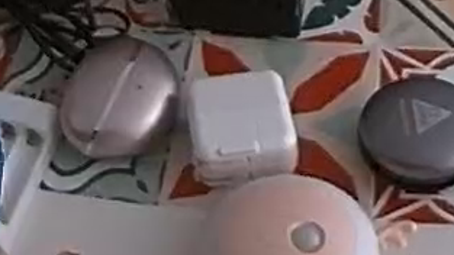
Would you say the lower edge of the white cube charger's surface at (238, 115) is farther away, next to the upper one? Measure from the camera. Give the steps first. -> Normal (right, down, forward): (-0.02, -0.55, -0.84)
Result: no
